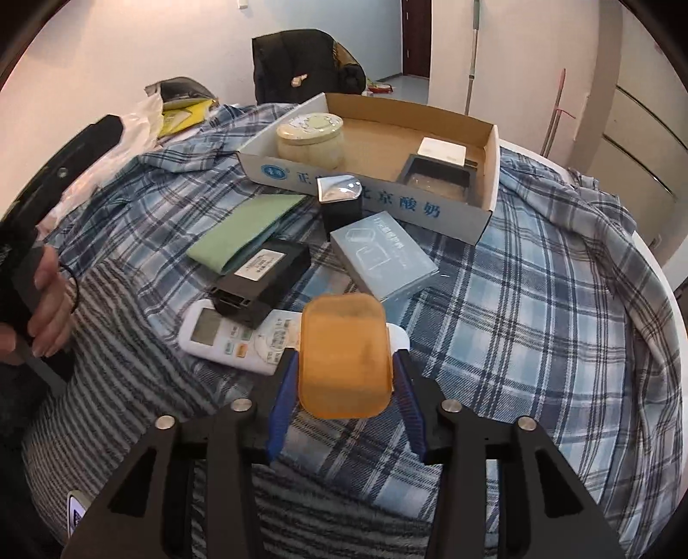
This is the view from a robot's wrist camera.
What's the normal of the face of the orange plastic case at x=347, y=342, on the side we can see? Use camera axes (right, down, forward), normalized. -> (-0.01, -0.66, -0.75)
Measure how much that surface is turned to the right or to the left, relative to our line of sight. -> 0°.
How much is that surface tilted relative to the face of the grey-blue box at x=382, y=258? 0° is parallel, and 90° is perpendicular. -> 8°.
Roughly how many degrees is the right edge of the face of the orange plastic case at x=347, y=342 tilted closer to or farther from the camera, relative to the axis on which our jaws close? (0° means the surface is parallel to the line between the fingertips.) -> 1° closer.
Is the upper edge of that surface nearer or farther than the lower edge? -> Farther.
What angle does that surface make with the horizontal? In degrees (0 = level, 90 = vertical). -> 7°.
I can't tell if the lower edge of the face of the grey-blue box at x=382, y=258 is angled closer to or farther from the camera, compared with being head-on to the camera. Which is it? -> Closer.
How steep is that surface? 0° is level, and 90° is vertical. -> 2°.
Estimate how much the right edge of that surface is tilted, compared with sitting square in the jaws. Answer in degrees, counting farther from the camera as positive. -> -5
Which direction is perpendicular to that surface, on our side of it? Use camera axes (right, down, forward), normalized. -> (-0.08, -0.55, -0.83)
